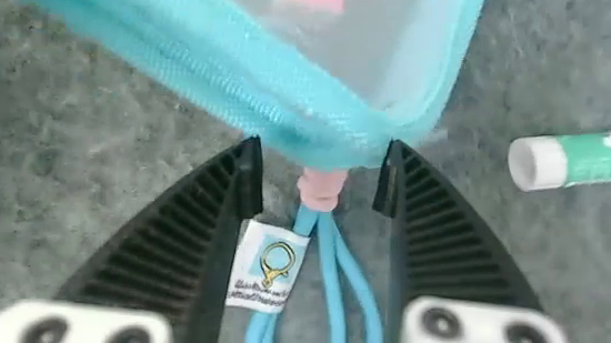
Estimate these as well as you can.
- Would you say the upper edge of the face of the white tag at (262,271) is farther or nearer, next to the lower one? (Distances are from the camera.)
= Nearer
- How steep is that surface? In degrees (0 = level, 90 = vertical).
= 5°
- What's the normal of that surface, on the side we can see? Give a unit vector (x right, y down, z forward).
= [0.11, 0.23, -0.97]
